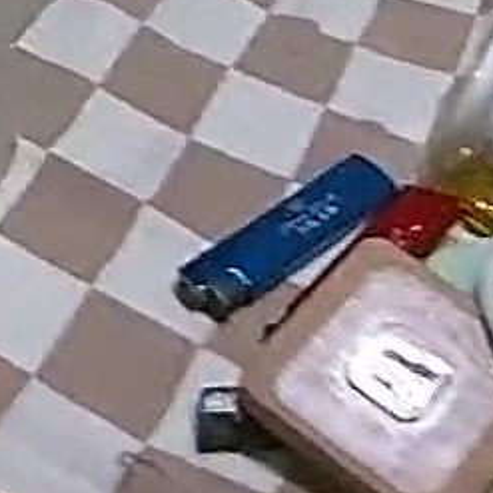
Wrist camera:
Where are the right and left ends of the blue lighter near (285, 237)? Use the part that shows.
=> (386, 168) and (183, 305)
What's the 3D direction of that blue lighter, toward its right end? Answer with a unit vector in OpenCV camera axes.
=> x=0.75, y=-0.50, z=0.44
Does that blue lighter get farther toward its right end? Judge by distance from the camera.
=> Yes.
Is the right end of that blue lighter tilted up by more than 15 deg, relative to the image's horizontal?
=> Yes.
